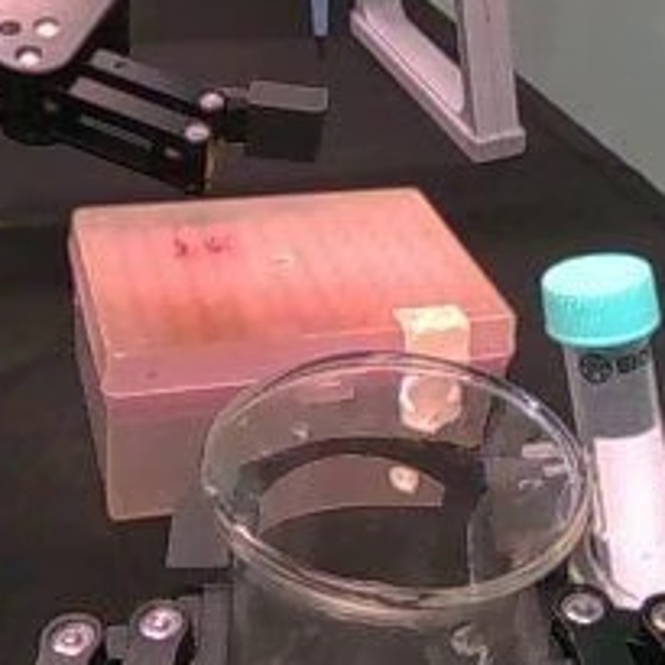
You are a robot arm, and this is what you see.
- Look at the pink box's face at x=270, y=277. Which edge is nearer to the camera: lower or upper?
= The lower edge
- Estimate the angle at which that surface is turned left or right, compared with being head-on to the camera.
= 7° right
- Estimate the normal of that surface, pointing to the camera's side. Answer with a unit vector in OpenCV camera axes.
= [0.09, -0.79, -0.61]
